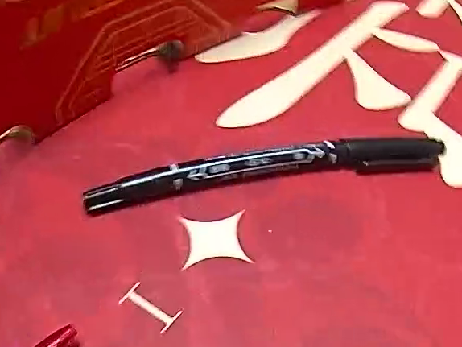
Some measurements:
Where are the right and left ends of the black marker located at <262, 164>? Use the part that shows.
<445, 151> and <82, 201>

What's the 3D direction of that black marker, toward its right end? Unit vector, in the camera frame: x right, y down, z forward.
[0.96, -0.16, 0.22]

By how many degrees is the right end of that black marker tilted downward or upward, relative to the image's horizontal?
up by 8°

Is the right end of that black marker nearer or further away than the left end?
further away

